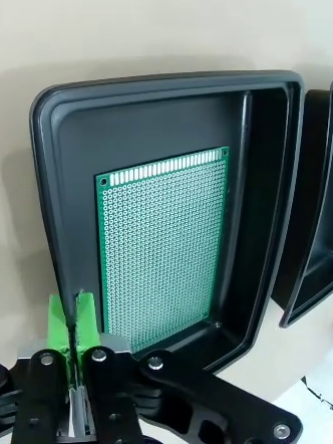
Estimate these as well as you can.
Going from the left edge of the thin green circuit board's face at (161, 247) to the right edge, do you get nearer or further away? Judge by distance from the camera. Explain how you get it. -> Normal (right, down, forward): (0.61, 0.40, -0.68)
Result: Further away.
